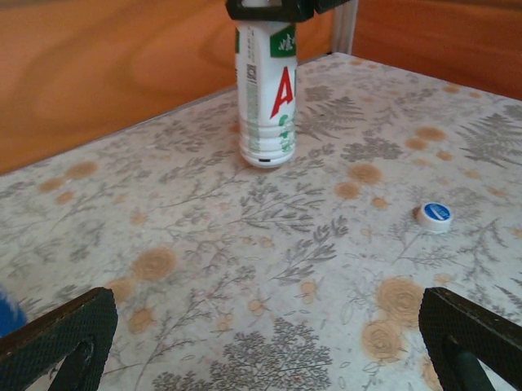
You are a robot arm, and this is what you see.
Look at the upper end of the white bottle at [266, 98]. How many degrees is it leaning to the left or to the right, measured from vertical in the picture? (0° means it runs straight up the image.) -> to the left by 1°
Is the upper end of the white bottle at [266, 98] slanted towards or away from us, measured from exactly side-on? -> towards us
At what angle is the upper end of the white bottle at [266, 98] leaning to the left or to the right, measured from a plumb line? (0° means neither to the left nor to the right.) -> to the right by 1°
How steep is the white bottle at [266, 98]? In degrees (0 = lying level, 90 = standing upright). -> 86°
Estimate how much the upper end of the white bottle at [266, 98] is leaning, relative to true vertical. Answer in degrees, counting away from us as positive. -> -4
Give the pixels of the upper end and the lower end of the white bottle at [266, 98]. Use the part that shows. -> [265, 20] and [267, 168]
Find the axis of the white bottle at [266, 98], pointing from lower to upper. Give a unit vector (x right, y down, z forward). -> (-0.02, -0.71, -0.71)
